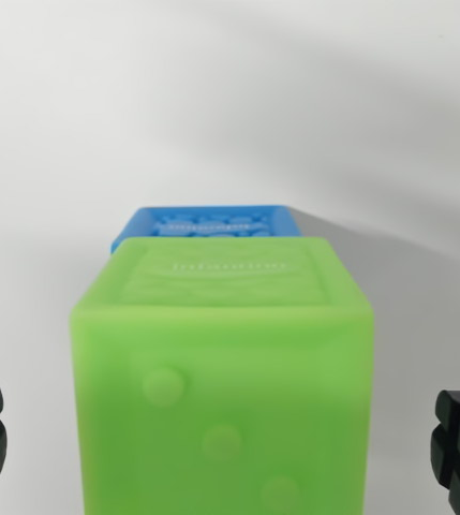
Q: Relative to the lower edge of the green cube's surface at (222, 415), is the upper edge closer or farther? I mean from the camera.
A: Closer.
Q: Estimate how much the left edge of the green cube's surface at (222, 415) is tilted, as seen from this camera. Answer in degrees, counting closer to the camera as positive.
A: 0
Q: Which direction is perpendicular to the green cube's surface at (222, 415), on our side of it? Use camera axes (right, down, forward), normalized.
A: x=0.01, y=0.24, z=-0.97
